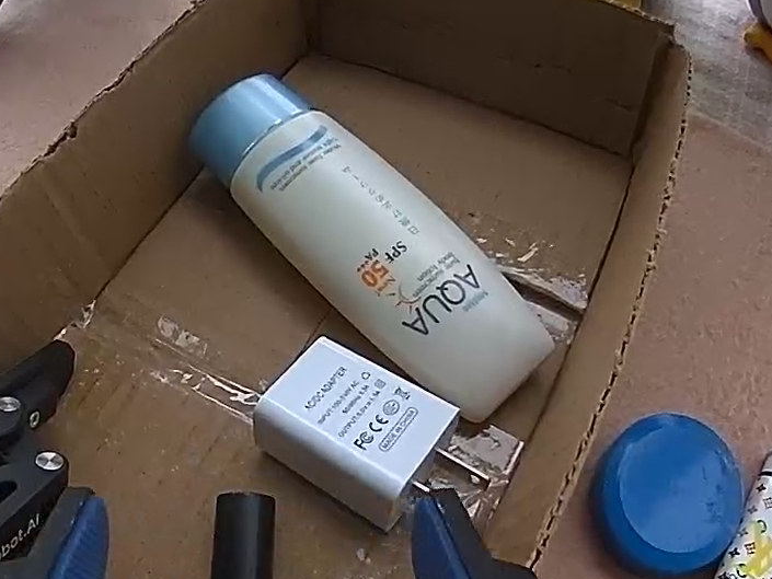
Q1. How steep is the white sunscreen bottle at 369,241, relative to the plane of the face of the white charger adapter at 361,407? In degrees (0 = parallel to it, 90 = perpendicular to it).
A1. 13°

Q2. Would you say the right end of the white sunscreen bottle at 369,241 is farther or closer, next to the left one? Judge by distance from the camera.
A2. closer

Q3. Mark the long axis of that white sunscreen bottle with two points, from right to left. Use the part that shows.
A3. 519,387 and 212,101

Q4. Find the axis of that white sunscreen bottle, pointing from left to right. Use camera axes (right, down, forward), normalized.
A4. (0.69, 0.67, -0.27)

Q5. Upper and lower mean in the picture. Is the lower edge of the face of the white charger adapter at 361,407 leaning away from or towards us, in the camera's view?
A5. towards

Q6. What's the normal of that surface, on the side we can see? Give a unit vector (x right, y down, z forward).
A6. (0.09, -0.71, -0.70)

